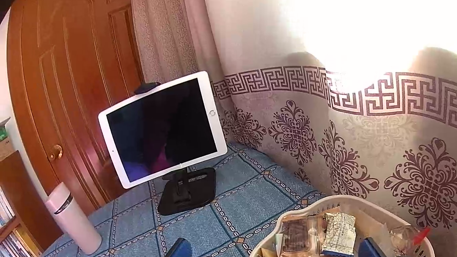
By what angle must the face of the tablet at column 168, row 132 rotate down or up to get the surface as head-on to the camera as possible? Turn it up by 8°
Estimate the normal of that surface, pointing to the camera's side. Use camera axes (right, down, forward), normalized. [0.10, 0.12, -0.99]
